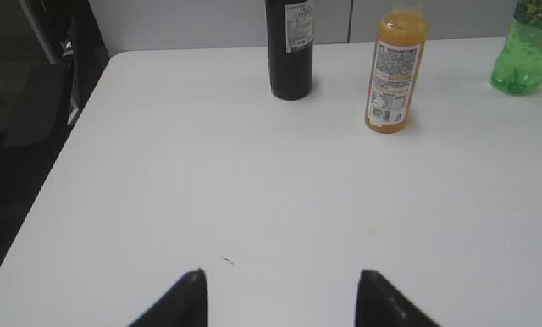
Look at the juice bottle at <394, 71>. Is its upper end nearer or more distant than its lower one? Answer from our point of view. nearer
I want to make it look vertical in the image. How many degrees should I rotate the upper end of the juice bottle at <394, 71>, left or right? turn it left by 11 degrees
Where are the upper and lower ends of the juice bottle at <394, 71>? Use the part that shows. <406, 5> and <382, 132>
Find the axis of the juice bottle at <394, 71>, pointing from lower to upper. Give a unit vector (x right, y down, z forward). (-0.05, -0.73, -0.68)
